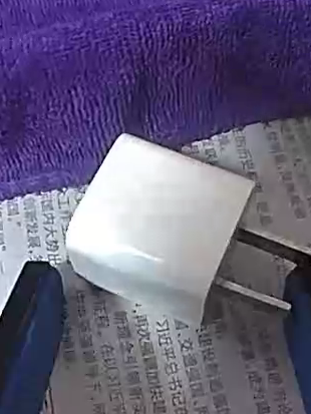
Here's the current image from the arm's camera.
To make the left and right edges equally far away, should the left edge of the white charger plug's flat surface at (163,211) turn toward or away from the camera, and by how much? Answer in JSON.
{"turn": "toward", "degrees": 1}
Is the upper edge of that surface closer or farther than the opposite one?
farther
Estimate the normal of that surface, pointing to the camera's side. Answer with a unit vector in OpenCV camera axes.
x=-0.02, y=-0.40, z=-0.92
